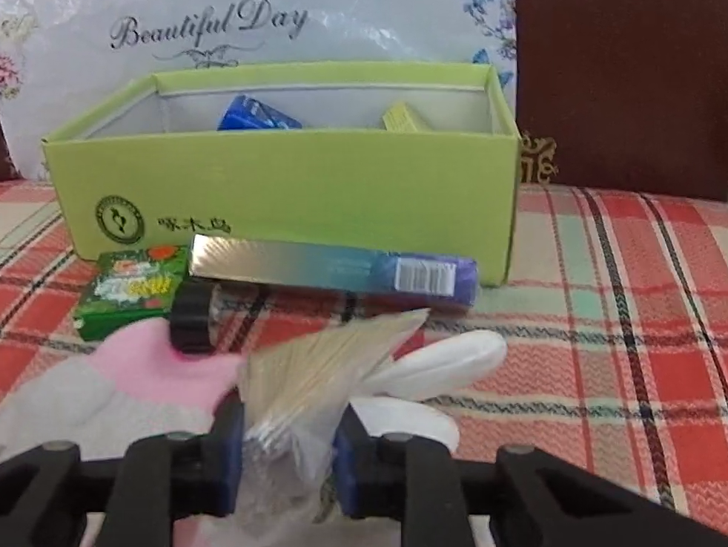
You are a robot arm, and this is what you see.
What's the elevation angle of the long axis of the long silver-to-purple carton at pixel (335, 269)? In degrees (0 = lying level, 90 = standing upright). 1°.
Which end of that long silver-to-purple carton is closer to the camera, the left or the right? The right end.
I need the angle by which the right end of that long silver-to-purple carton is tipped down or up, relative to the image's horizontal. Down by 6°.
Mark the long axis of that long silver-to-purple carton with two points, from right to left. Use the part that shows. (479, 286) and (191, 253)
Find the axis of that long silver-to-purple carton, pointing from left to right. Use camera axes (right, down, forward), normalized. [0.98, 0.11, -0.15]
